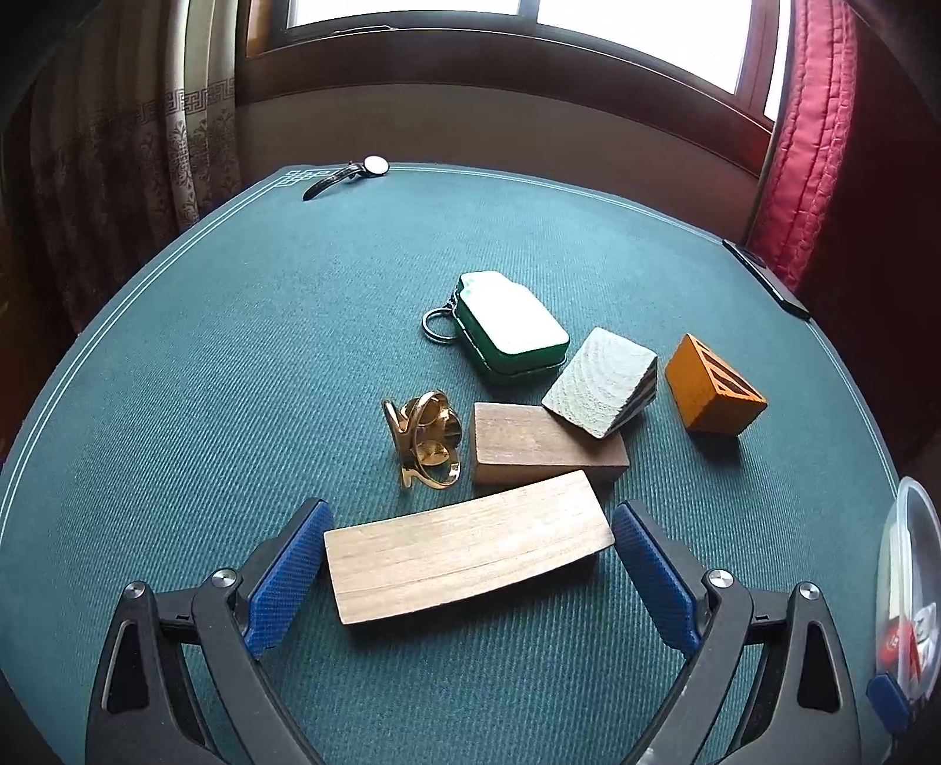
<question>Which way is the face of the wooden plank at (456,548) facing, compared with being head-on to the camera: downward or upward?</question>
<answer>Up</answer>
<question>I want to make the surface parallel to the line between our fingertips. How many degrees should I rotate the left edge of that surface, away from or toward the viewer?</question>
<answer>Turn it away from the viewer by 4 degrees</answer>
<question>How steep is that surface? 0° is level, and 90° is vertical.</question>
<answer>2 degrees</answer>
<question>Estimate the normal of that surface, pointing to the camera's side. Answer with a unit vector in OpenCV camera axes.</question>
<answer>[0.08, -0.67, -0.74]</answer>
